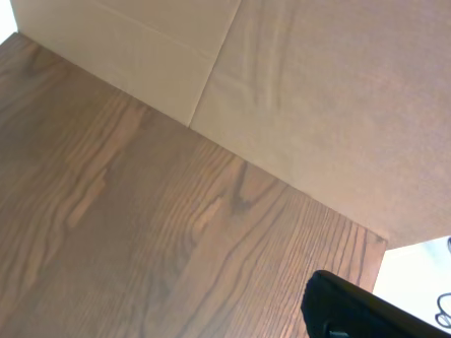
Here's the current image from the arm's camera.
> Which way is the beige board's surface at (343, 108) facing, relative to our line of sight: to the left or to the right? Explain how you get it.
Normal (right, down, forward): (-0.41, 0.75, -0.52)
Result: to the left
